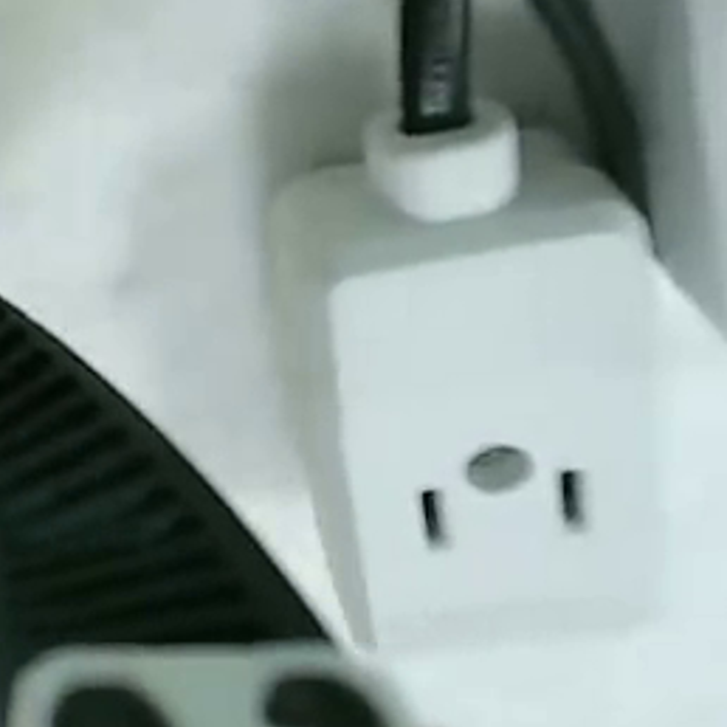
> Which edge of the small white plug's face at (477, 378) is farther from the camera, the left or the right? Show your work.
Normal (right, down, forward): (0.24, 0.55, -0.80)
Result: right
